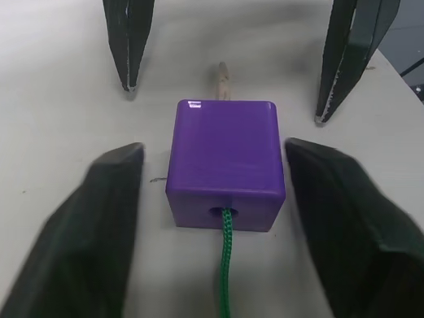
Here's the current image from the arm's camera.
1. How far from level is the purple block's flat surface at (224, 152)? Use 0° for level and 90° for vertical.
2°
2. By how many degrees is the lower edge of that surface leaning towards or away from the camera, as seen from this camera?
33° towards the camera
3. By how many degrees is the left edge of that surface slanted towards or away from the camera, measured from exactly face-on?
0°
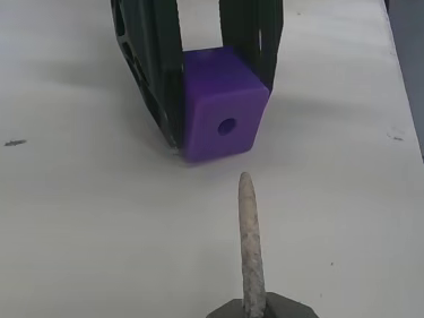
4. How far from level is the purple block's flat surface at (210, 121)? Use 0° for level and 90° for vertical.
89°
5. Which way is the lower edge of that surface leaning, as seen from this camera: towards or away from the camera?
away from the camera
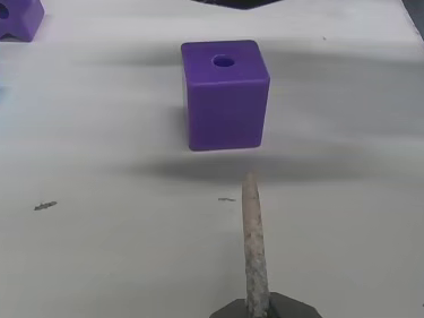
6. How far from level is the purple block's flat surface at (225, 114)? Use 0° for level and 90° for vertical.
89°
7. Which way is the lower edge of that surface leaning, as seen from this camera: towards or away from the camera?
away from the camera
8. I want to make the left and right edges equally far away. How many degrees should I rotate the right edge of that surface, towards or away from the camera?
turn it 8° towards the camera
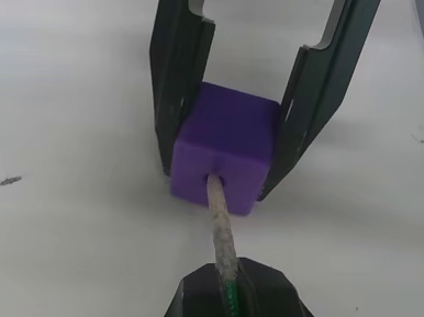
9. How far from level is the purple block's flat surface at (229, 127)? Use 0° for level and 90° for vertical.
3°
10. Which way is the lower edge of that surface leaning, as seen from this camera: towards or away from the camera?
towards the camera
